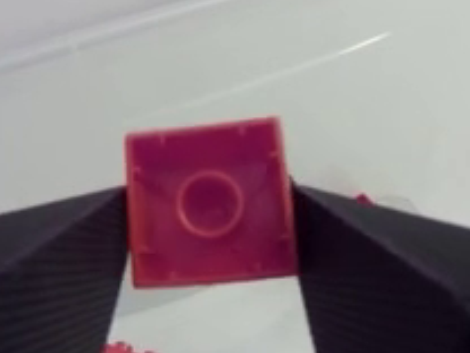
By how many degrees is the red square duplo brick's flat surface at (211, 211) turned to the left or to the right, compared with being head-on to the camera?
right by 1°
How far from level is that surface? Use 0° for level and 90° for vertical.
38°
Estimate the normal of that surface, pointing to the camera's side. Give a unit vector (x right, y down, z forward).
(0.05, -0.01, -1.00)
